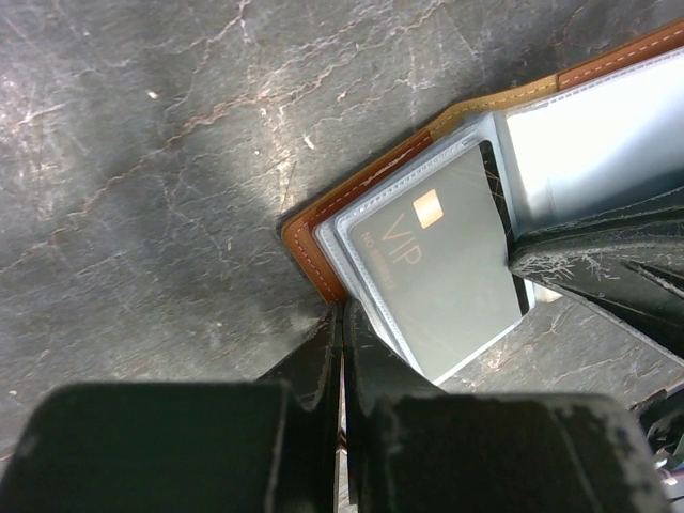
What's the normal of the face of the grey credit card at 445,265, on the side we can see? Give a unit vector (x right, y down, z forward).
x=0.36, y=0.38, z=-0.85
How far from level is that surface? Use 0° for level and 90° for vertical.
4°
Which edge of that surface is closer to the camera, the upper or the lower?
the upper edge
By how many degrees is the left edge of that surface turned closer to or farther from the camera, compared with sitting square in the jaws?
22° closer to the camera
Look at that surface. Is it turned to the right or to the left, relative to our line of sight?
to the right
